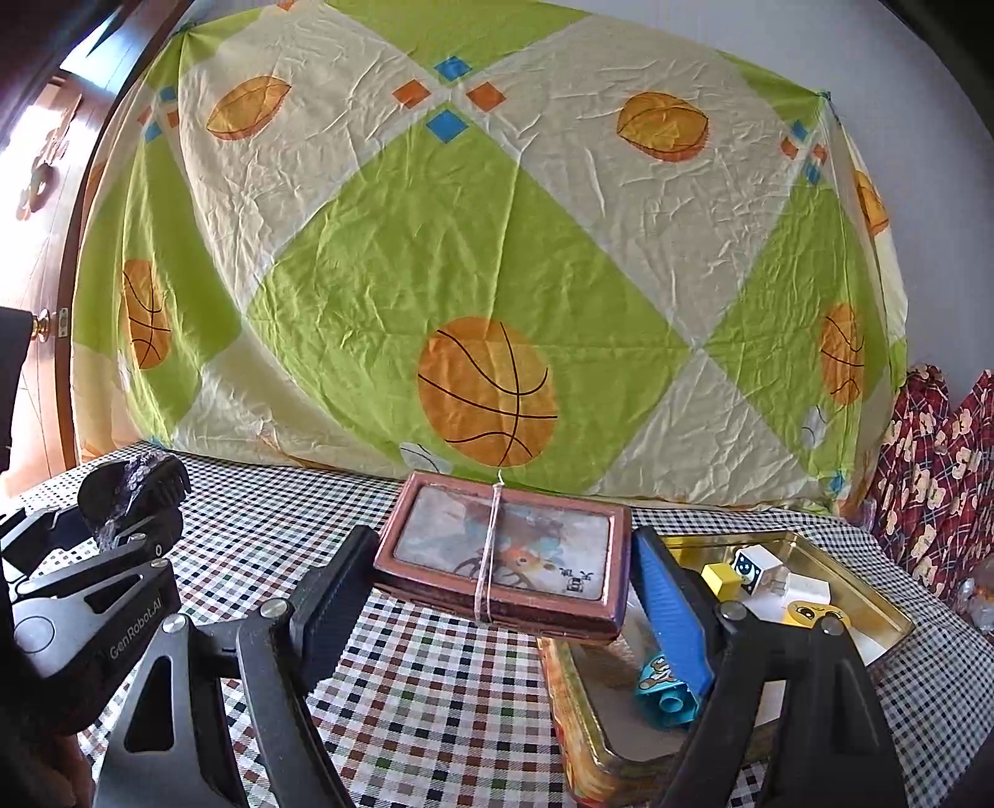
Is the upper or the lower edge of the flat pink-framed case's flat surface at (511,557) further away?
Upper.
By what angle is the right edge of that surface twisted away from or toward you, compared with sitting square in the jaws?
Toward by 1°.
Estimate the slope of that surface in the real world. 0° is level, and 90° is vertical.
33°.
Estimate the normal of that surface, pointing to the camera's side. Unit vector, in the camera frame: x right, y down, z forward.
(-0.02, -0.74, -0.67)
